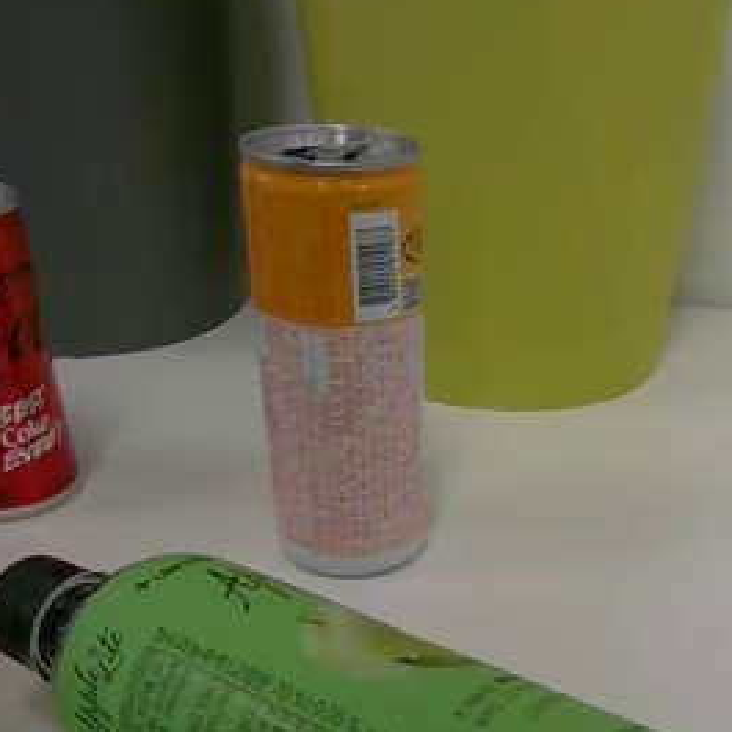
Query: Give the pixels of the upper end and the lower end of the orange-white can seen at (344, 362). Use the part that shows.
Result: (330, 125) and (358, 574)
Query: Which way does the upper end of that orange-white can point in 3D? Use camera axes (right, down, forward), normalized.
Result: [-0.03, -0.93, -0.38]
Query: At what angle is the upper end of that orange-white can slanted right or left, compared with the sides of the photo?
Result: 4° left
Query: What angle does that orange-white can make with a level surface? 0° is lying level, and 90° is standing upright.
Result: 89°
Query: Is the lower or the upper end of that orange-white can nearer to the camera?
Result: The upper end
